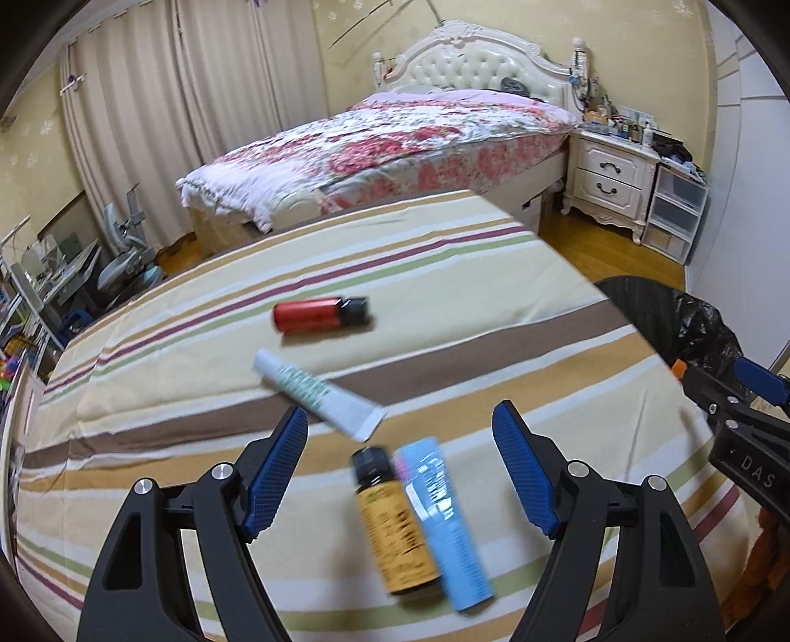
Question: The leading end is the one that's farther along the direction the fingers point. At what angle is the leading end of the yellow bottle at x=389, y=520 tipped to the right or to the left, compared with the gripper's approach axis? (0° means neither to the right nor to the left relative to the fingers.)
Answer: 19° left.

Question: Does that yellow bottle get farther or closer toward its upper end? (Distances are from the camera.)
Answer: Farther.

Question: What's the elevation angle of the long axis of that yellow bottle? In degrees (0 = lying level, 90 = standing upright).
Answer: 2°.

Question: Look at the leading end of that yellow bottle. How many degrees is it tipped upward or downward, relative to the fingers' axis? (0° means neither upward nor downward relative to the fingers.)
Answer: 26° up.

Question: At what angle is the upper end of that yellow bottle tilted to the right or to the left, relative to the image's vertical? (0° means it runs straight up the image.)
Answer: 19° left.

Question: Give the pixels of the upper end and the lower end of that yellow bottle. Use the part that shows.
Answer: x=366, y=447 and x=415, y=590

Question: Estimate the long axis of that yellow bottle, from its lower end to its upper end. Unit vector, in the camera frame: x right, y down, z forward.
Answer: [-0.30, -0.61, 0.73]

